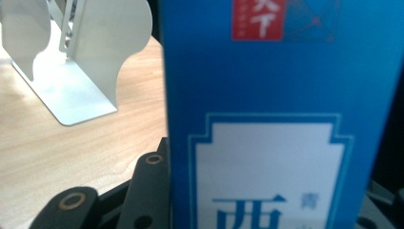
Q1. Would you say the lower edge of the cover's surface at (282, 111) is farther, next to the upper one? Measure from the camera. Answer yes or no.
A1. yes

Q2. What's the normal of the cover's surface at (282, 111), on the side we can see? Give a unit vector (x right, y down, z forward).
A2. [-0.06, 0.31, -0.95]

